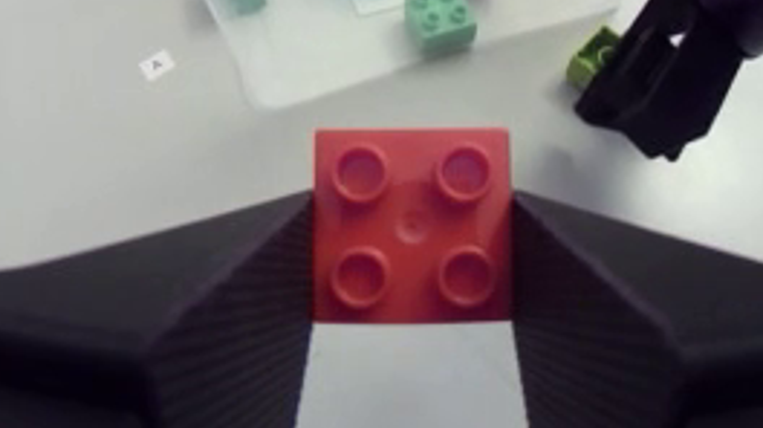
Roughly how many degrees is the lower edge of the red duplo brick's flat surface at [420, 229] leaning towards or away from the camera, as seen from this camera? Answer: away by 2°
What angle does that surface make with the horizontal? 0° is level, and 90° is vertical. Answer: 22°
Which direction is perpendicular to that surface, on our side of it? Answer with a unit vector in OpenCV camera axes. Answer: (-0.01, 0.02, -1.00)
